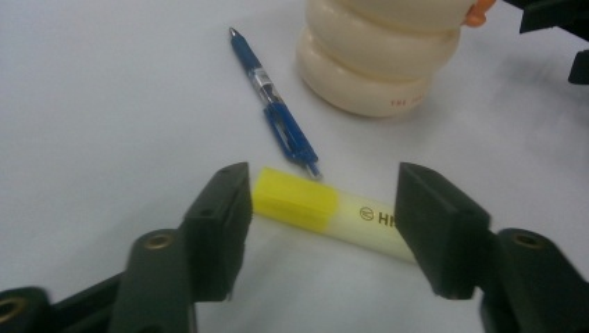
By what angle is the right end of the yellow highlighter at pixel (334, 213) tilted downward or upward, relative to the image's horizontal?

down by 19°

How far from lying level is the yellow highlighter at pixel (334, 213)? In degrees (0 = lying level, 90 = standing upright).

1°

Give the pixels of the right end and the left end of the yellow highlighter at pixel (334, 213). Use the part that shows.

(420, 243) and (255, 186)

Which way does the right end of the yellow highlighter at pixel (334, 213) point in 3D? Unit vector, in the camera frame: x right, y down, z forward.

x=0.94, y=0.33, z=0.00

